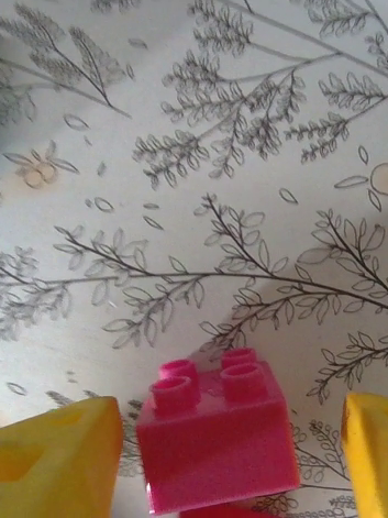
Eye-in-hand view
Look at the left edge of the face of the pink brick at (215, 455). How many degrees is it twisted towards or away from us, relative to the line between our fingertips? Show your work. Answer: Normal (right, down, forward): x=-0.06, y=0.05, z=-1.00
Line between the fingertips: x=1.00, y=-0.02, z=-0.08
Result: 1° towards
